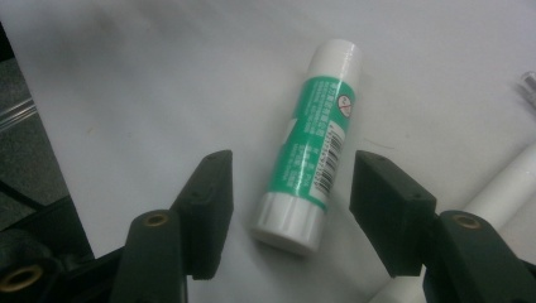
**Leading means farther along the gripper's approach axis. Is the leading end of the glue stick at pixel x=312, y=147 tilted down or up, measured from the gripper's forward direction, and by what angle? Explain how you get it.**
Ends: upper x=342, y=40; lower x=283, y=249
Axis, lower to upper (right, down, forward): x=0.31, y=-0.85, z=0.42
Fingers: x=-0.01, y=-0.31, z=0.95
Result: Up by 46 deg

